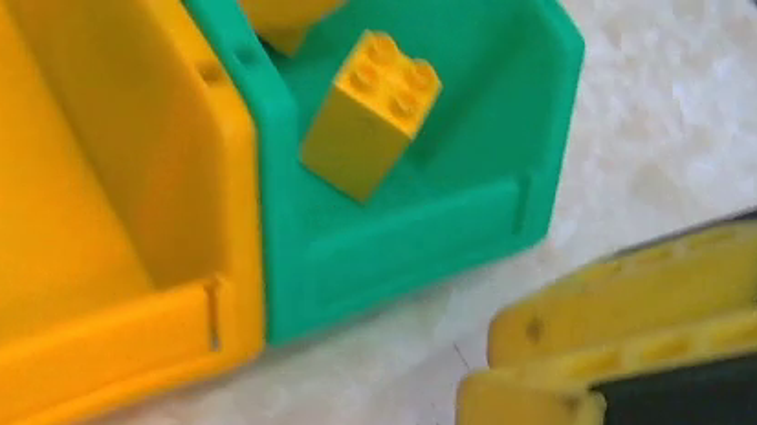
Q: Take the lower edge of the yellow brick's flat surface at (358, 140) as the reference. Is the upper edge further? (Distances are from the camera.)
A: No.
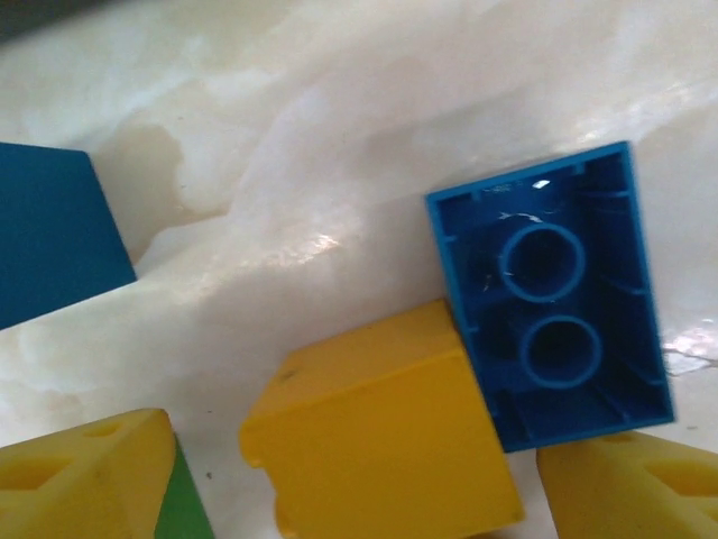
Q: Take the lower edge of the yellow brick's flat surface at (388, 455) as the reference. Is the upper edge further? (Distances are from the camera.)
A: No.
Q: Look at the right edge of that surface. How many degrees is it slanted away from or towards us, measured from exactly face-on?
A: Towards by 2°.
